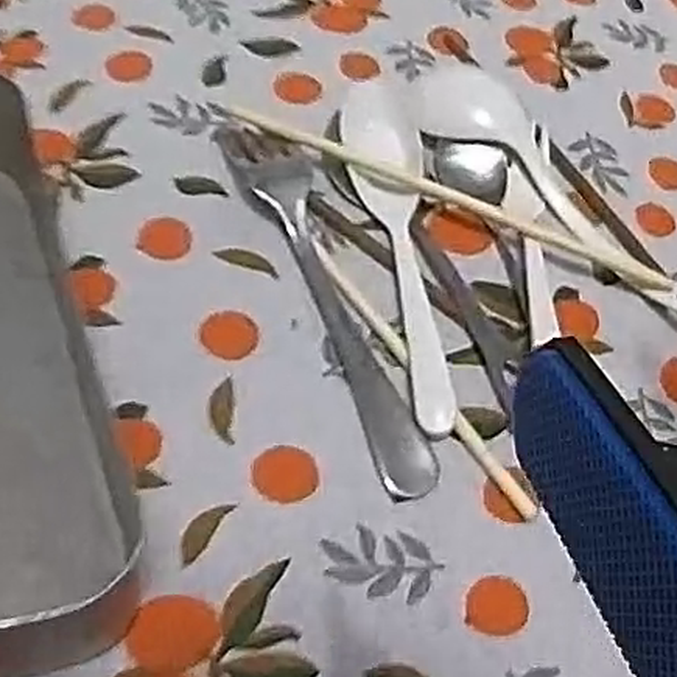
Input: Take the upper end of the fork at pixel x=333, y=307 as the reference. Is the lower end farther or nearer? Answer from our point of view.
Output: Nearer
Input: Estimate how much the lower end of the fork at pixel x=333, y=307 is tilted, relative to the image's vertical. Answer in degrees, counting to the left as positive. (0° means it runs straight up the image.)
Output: -25
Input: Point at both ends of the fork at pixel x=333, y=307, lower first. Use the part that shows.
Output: x=420, y=497 and x=242, y=118
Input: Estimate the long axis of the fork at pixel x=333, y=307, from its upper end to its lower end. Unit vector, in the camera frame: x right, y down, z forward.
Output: (0.39, 0.83, -0.40)
